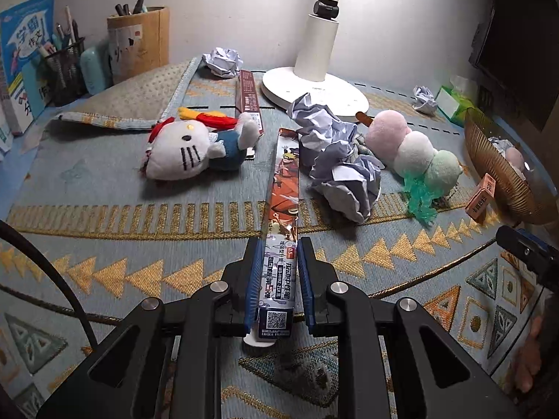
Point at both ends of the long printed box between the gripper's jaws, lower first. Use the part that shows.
(270, 340) and (290, 129)
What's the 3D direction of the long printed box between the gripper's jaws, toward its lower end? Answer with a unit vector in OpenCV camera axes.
(-0.08, 0.80, -0.59)
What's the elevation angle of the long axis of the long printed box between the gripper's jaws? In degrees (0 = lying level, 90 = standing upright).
0 degrees
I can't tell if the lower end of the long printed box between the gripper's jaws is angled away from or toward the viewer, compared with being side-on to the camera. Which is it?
toward the viewer
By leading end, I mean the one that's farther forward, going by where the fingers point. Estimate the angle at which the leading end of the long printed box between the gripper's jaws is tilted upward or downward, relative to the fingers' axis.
upward by 32 degrees
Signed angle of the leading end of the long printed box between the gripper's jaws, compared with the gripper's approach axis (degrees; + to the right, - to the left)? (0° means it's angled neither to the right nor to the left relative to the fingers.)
6
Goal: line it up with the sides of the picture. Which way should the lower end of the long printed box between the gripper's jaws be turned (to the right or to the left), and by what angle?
turn it to the right by 5 degrees
